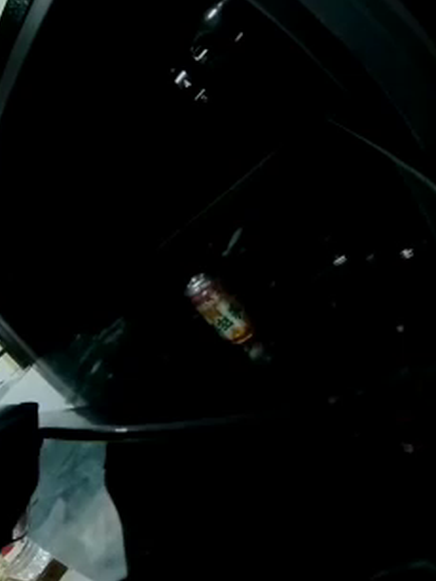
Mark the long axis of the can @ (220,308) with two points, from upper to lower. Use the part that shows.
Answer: (192,277) and (248,341)
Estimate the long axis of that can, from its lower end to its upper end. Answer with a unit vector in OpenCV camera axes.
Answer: (-0.62, -0.70, -0.35)
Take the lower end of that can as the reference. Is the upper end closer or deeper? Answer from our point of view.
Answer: Closer.
